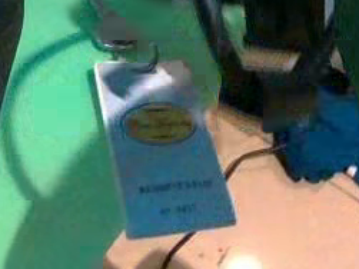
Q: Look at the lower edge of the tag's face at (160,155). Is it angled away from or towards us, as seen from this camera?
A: towards
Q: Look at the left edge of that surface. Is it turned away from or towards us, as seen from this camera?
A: towards
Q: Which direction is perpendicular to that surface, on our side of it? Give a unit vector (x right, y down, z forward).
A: x=0.30, y=-0.44, z=-0.84
